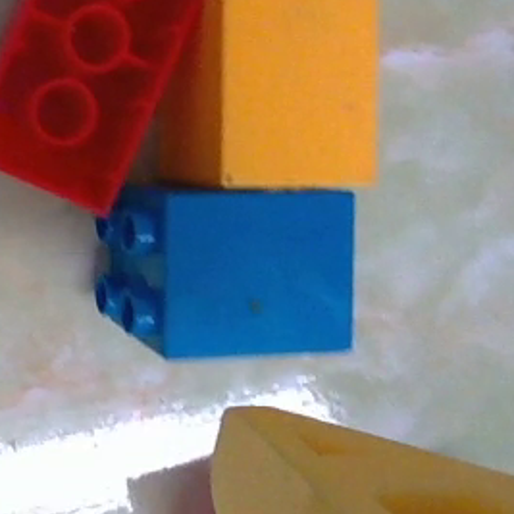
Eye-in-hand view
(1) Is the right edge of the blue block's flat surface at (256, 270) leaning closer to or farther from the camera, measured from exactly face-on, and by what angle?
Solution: 29 degrees farther
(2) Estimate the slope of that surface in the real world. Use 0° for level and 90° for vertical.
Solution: 1 degree
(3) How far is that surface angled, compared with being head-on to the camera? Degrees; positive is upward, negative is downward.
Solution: -10
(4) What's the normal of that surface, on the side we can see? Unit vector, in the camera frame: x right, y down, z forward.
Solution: x=0.47, y=0.14, z=-0.87
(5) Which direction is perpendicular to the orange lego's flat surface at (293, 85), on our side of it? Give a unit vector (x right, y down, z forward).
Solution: x=0.48, y=0.13, z=-0.87
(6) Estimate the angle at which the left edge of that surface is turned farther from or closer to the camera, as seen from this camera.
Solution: 31 degrees closer
